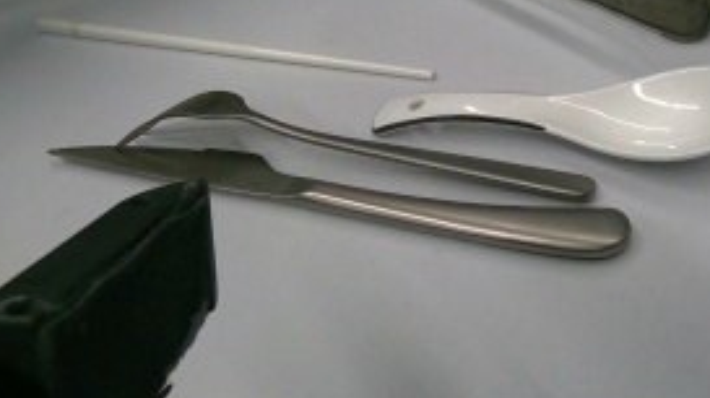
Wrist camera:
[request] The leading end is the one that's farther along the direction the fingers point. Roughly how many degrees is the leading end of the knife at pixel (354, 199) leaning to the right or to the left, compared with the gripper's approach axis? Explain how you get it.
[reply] Ends: left (53, 141); right (627, 250)
Axis, right to left (right, down, forward): (-0.87, -0.17, 0.45)
Fingers: (0.11, -0.38, 0.92)
Result: to the left by 67°
